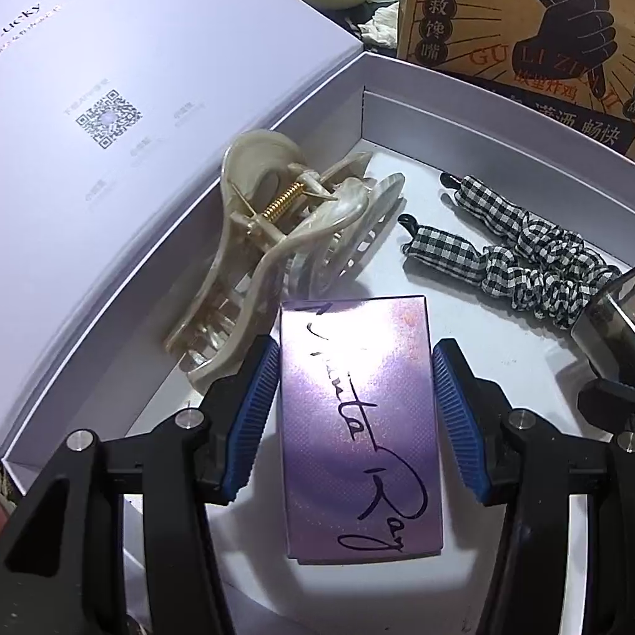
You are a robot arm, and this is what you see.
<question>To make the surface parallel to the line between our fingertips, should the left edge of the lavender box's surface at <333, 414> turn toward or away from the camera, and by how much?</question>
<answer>Turn it 4° toward the camera.</answer>
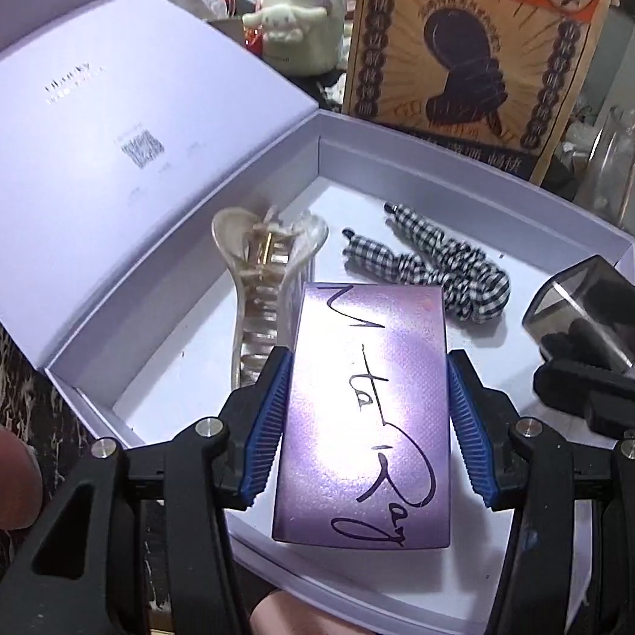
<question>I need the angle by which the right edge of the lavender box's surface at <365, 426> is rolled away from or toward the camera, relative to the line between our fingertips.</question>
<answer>1° away.</answer>
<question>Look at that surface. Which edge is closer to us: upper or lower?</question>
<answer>Lower.</answer>
